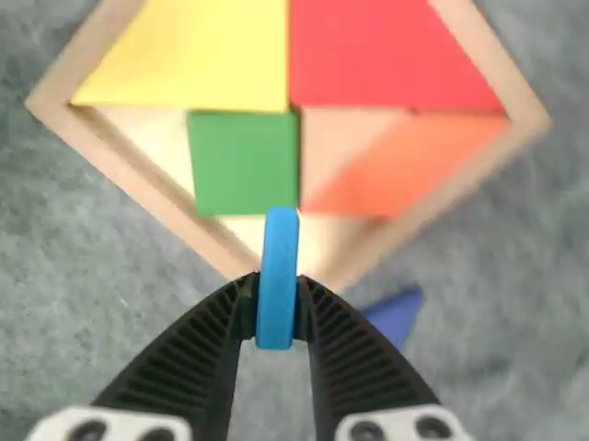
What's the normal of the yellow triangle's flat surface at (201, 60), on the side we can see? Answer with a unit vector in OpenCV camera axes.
(-0.01, 0.40, -0.92)
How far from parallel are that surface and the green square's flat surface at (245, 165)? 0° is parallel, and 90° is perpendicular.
2°.
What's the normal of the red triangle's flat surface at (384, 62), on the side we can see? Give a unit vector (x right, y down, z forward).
(0.01, 0.40, -0.92)
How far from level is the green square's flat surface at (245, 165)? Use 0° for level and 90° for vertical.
3°.
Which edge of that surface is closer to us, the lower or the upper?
Upper.
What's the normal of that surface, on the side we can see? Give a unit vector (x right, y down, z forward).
(-0.02, 0.37, -0.93)
